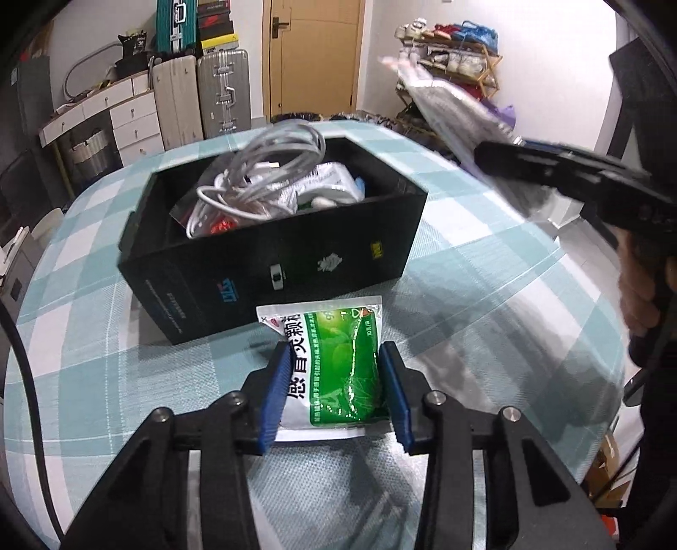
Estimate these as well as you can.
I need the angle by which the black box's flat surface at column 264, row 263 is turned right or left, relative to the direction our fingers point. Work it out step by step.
Normal (right, down, forward): (0.42, 0.66, -0.62)
Fingers: (-0.02, -0.24, 0.97)
Result: Right by 28°

